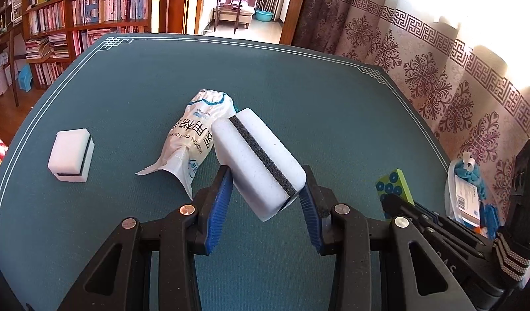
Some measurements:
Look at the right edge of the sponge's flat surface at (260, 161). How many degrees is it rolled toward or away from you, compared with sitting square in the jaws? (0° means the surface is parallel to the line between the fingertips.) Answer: away by 2 degrees
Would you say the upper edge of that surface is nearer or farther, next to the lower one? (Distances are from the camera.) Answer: farther
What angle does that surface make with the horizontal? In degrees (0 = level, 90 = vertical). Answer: 16 degrees
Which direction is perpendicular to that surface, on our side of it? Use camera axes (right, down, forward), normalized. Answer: x=0.04, y=-0.40, z=-0.91
